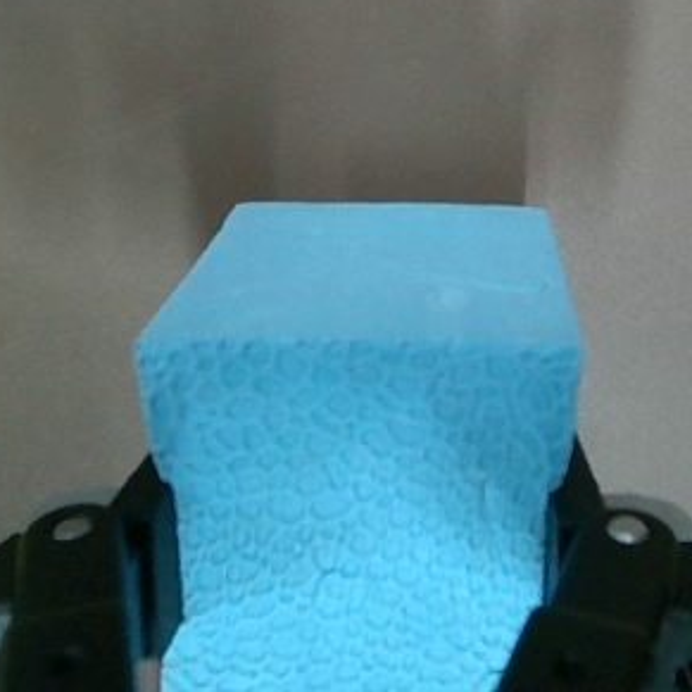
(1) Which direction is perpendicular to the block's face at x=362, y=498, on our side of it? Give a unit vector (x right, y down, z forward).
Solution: x=-0.08, y=0.42, z=-0.91
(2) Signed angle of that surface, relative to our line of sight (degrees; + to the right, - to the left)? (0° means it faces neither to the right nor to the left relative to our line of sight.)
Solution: -4
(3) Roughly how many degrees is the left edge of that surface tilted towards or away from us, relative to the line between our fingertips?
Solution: Towards by 1°.
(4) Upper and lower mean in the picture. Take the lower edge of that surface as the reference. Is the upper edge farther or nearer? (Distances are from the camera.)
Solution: Nearer.
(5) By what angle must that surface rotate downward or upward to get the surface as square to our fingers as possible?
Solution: Turn it up by 7°.
